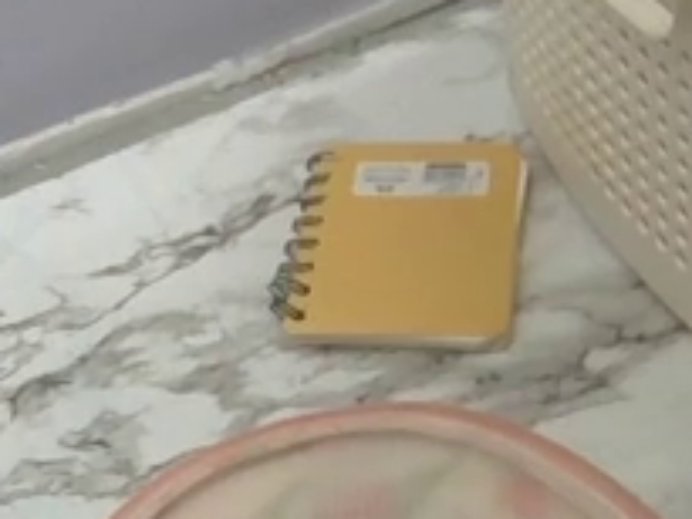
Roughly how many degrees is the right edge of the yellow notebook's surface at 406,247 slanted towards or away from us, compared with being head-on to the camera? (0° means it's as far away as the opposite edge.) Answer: Towards us by 3°.
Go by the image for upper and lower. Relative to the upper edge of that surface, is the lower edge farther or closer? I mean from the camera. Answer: Closer.
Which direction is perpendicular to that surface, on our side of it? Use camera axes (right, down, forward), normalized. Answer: [-0.06, -0.70, -0.71]
